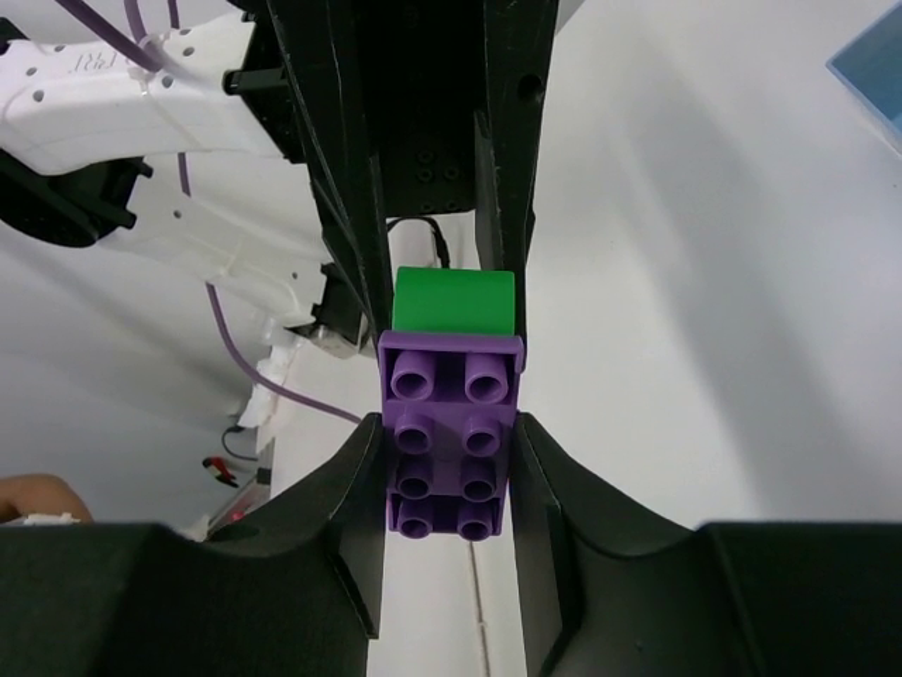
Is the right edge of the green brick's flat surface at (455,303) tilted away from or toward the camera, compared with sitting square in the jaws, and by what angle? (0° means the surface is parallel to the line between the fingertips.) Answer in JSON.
{"direction": "away", "degrees": 4}
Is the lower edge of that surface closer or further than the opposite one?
closer
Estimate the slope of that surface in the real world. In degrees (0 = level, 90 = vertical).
56°
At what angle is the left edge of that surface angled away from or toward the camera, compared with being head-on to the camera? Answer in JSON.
{"direction": "toward", "degrees": 4}
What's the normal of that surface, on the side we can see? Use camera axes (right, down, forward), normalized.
(0.06, -0.43, -0.90)
